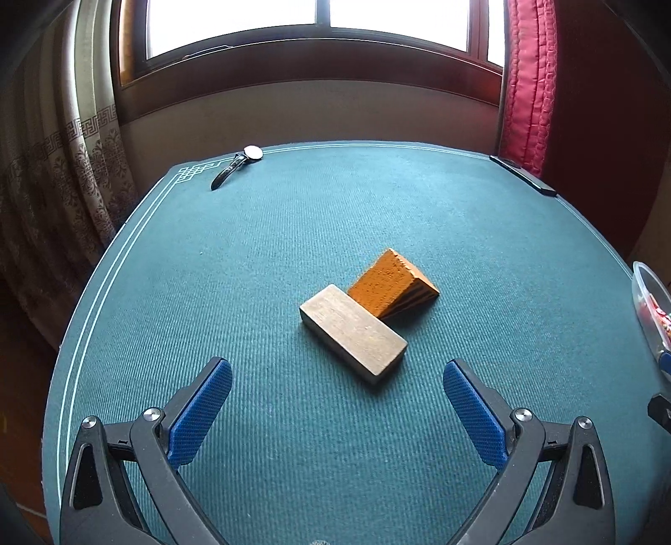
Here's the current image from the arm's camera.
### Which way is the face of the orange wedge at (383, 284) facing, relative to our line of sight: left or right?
left

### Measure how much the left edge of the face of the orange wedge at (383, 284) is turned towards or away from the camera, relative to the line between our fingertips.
39 deg away

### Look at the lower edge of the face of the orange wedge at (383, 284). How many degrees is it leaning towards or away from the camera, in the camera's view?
19 deg towards

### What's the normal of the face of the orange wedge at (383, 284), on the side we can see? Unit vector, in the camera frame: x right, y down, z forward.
x=-0.62, y=-0.31, z=-0.72

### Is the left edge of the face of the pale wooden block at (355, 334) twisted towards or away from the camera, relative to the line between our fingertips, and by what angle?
1 deg away

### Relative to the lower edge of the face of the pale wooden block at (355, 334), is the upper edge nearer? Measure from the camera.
no

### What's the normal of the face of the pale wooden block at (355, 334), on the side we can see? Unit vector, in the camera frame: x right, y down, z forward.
x=0.00, y=-0.71, z=-0.70

